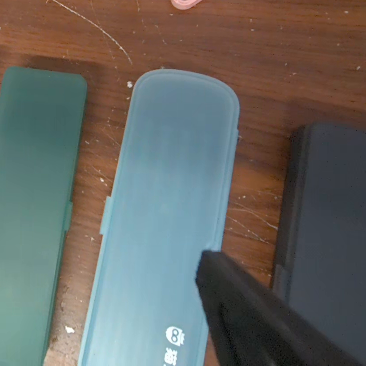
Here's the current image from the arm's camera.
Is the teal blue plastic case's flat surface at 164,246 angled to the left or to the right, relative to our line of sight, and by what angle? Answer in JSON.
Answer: {"direction": "right", "degrees": 7}
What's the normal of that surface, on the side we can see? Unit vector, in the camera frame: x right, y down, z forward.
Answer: (0.18, -0.02, -0.98)
